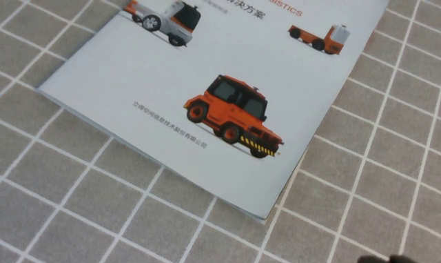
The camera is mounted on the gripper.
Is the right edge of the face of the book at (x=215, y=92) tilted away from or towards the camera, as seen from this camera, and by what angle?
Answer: Away by 10 deg
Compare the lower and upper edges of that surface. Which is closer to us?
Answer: Lower
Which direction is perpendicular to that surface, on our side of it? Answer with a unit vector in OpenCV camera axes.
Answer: [0.14, -0.55, -0.82]
